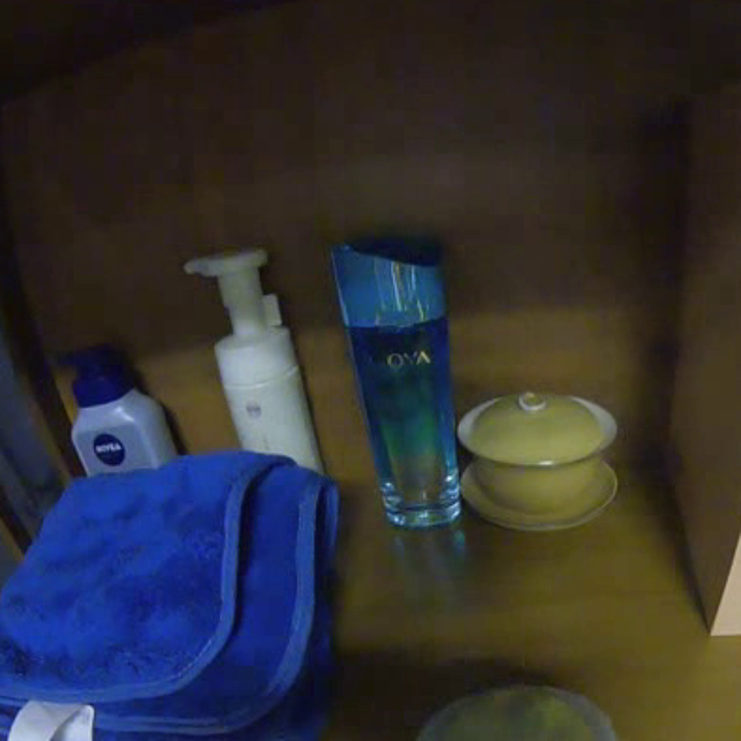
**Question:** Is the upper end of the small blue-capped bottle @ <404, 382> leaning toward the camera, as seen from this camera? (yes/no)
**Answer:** Yes.

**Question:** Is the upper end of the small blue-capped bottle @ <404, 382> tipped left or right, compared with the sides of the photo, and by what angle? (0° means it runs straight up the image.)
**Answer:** 9 degrees left.

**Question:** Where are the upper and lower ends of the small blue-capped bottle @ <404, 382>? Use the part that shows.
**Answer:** <384, 239> and <429, 526>

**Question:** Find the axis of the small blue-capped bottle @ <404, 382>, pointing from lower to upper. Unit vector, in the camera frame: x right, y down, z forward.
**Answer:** [-0.16, -0.90, -0.41]

